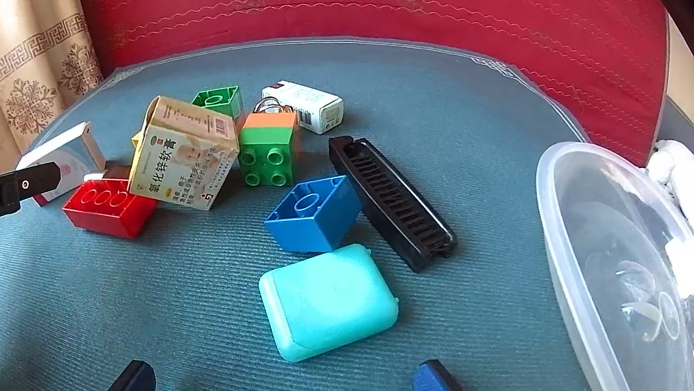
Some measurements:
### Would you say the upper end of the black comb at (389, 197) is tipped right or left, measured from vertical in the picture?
Left.

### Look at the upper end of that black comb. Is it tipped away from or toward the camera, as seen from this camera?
Away from the camera.

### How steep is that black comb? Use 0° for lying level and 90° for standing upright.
0 deg.

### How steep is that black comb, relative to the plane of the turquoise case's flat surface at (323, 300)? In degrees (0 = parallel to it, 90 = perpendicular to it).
2 deg.

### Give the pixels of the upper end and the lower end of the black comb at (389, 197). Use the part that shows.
(334, 134) and (439, 264)

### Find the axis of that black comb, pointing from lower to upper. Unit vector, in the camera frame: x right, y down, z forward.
[-0.43, -0.61, 0.66]

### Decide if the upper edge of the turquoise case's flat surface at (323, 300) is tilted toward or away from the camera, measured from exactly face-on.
Away from the camera.

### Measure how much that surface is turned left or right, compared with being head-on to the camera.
0 deg.

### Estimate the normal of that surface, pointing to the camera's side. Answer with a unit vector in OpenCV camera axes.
[0.04, -0.72, -0.69]

